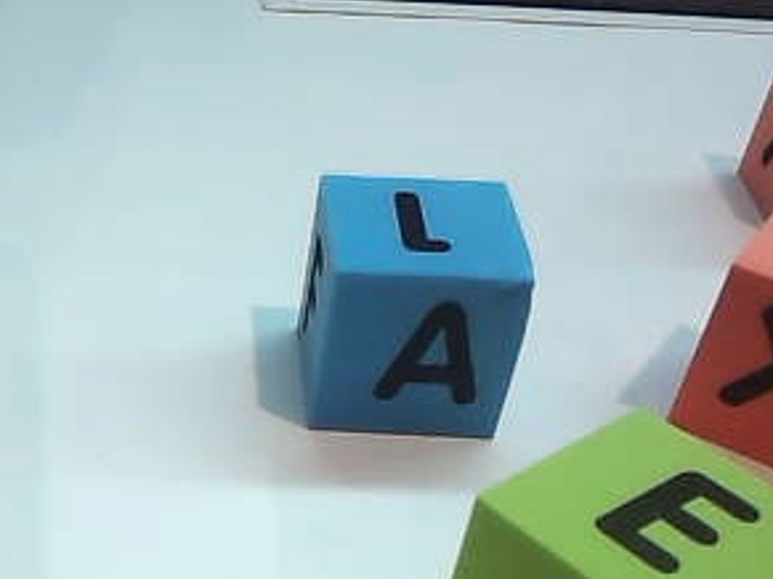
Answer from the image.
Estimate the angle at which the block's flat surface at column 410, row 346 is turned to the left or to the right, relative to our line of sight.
Right by 10 degrees.
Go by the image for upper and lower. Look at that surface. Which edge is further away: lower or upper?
Lower.
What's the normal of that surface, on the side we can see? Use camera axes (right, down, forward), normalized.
(0.13, 0.52, -0.84)
